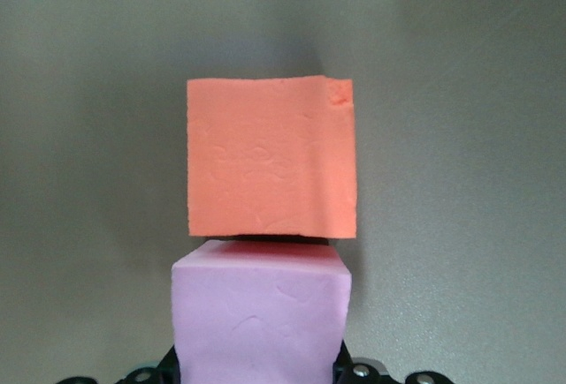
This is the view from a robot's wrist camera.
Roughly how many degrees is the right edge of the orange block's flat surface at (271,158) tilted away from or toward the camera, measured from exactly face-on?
toward by 7 degrees
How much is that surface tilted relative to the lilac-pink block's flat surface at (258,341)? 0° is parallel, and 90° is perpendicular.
5 degrees
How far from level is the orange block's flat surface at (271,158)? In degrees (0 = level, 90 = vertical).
2 degrees
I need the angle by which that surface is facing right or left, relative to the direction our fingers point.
left by 5 degrees
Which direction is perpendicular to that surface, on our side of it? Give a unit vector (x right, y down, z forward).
[-0.09, -0.05, -1.00]
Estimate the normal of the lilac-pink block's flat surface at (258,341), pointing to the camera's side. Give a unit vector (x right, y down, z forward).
[-0.03, 0.01, -1.00]
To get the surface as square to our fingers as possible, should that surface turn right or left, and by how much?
turn it right by 2 degrees
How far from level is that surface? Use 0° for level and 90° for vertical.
6 degrees
